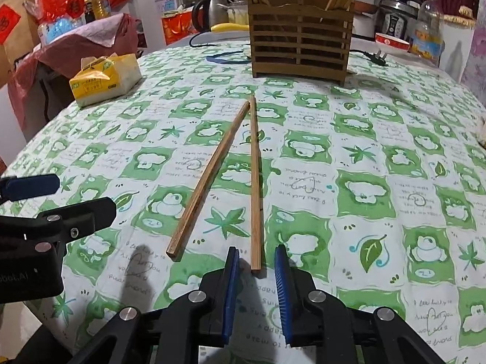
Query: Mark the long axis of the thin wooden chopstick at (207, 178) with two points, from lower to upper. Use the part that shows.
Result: (170, 257) and (248, 101)
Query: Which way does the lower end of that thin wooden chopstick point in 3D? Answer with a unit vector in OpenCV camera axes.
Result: (-0.25, 0.70, -0.67)
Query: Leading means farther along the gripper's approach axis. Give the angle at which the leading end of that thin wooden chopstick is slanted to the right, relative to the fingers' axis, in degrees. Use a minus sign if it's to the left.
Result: 14
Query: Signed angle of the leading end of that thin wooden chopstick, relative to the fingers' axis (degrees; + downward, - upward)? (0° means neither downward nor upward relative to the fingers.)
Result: -35
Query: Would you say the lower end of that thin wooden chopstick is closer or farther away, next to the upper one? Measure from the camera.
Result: Closer.
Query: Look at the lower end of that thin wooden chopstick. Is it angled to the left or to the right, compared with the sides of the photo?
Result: To the left.
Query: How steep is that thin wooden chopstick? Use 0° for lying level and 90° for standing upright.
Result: 1 deg.
